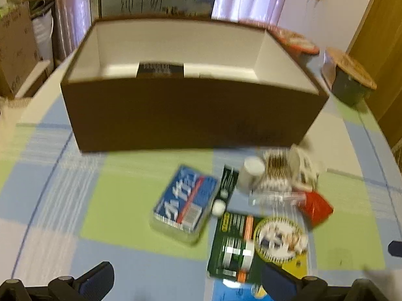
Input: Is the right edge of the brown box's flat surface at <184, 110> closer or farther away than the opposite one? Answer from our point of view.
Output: Farther away
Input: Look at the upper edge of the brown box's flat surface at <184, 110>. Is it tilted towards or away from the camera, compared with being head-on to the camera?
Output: Towards
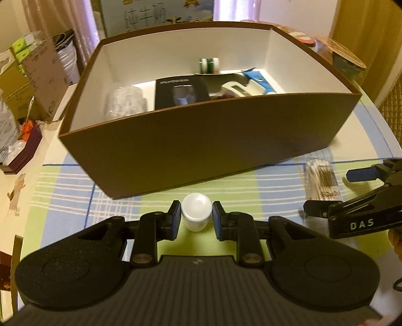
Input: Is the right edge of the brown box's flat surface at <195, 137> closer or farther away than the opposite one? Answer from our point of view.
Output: Farther away
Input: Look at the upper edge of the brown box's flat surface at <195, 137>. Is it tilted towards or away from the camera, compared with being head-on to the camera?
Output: Towards
